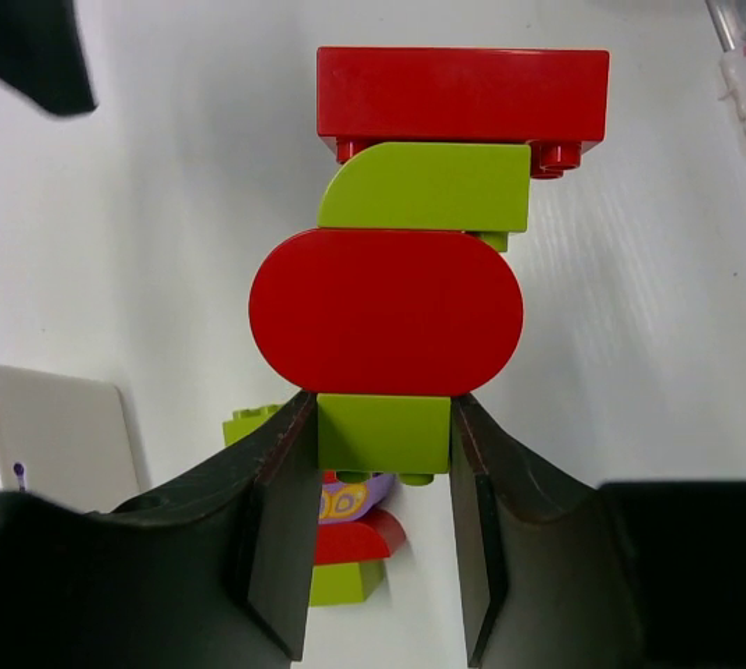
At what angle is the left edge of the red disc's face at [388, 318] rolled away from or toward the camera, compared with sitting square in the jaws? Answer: Away by 1°.
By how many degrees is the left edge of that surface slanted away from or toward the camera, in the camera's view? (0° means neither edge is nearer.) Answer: Away by 4°.
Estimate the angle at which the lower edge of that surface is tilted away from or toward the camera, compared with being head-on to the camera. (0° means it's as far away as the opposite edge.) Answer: Away by 8°.
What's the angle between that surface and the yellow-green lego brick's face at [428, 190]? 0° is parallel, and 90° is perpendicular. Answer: 1°.
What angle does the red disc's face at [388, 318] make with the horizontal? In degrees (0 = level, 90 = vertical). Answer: 20°.
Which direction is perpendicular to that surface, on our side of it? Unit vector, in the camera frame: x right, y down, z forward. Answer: [-0.09, 0.17, -0.98]
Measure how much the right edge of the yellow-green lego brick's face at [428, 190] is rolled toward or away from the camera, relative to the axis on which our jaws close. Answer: Toward by 1°.
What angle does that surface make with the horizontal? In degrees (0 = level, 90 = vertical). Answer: 20°.
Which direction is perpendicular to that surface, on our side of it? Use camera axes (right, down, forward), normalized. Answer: [-0.08, 0.17, -0.98]
